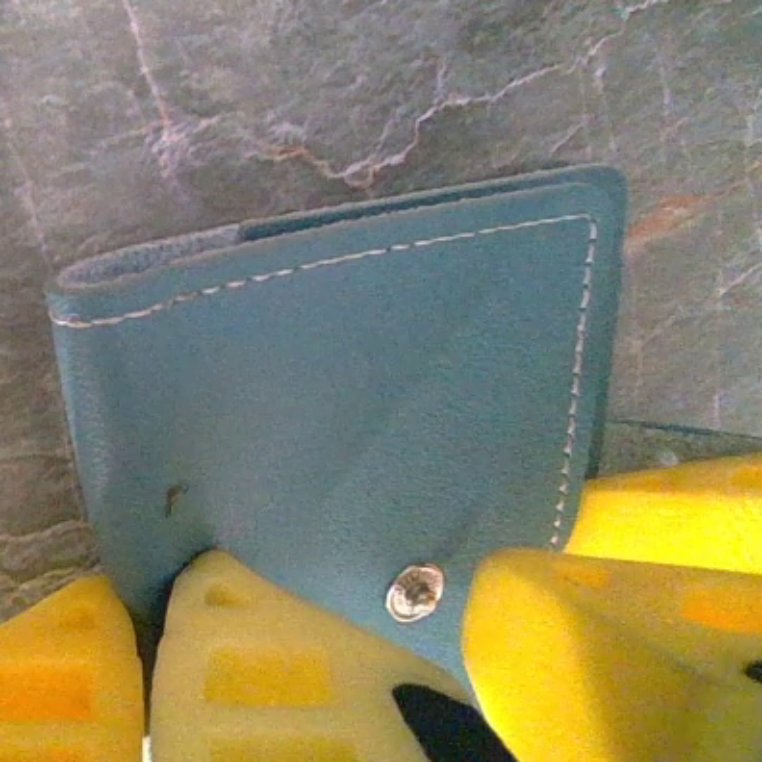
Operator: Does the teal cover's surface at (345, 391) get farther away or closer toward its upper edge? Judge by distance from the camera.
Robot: closer
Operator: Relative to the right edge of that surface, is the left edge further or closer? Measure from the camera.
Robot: closer
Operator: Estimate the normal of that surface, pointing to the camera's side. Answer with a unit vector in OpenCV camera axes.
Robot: x=0.62, y=0.33, z=-0.71
